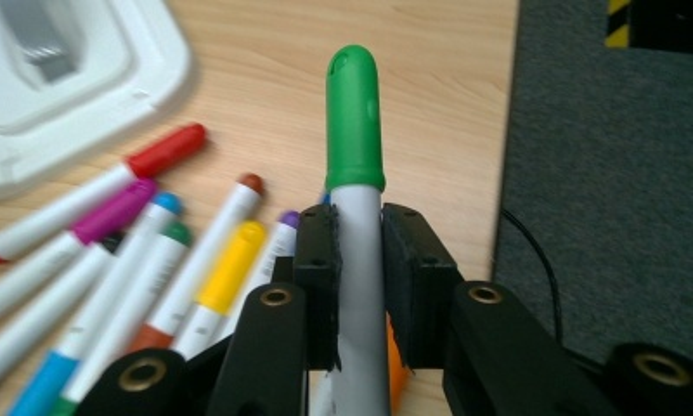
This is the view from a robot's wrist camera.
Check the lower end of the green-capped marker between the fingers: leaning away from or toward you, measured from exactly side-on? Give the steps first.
Ends: lower <354, 191>; upper <355, 45>
Axis, upper to lower (right, down, forward): (-0.01, 0.97, -0.23)
Result: toward
